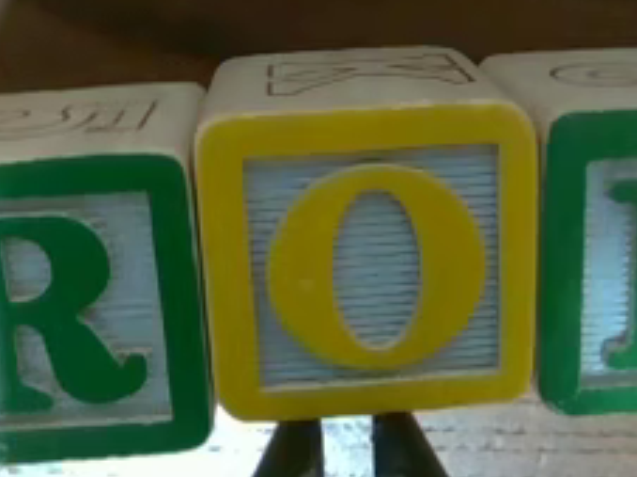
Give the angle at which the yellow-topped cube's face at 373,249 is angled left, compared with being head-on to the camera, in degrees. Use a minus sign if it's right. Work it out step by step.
Normal (right, down, forward): x=0.01, y=0.35, z=-0.94
Result: -4
